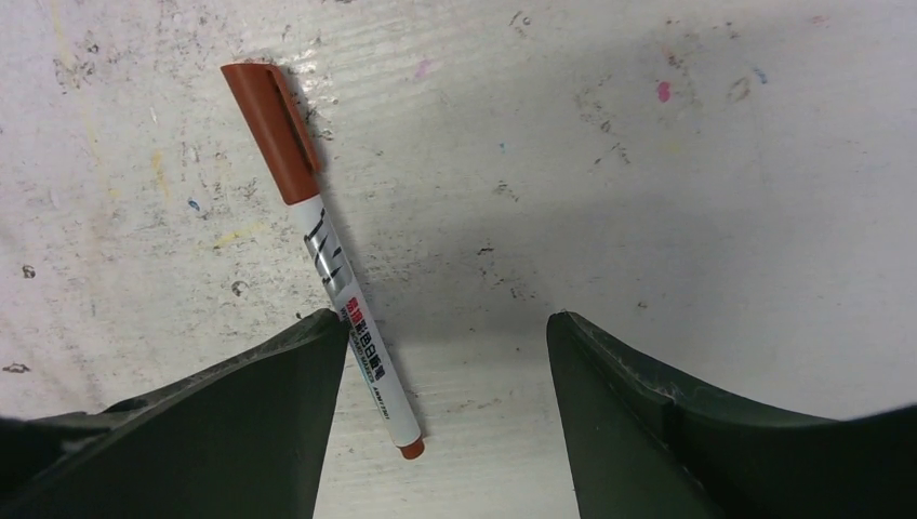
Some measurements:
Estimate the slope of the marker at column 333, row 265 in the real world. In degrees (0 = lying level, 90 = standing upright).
2 degrees
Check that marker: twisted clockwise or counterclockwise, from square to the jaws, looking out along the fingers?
counterclockwise
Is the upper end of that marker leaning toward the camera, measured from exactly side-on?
yes
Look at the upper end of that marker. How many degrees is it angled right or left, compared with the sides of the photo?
left by 23 degrees
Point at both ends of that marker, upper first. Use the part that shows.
column 248, row 59 and column 414, row 458
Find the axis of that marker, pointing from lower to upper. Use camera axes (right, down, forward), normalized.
[-0.31, -0.91, -0.28]
